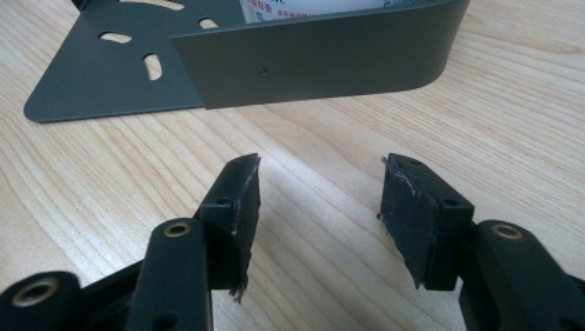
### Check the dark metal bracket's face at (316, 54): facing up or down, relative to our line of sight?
down

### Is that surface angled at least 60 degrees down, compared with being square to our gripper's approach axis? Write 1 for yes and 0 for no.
0

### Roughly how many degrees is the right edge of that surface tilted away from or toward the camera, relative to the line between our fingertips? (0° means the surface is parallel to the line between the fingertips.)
2 degrees away

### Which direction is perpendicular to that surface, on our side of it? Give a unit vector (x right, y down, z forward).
x=0.03, y=0.86, z=-0.51

